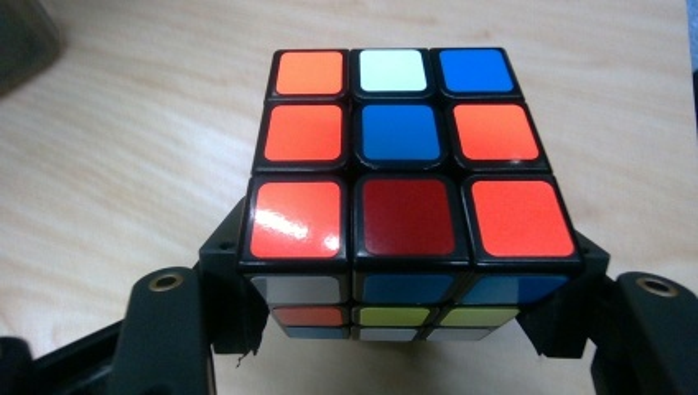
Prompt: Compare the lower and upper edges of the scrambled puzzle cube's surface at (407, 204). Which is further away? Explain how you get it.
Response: Normal (right, down, forward): (-0.02, -0.49, -0.87)
Result: upper

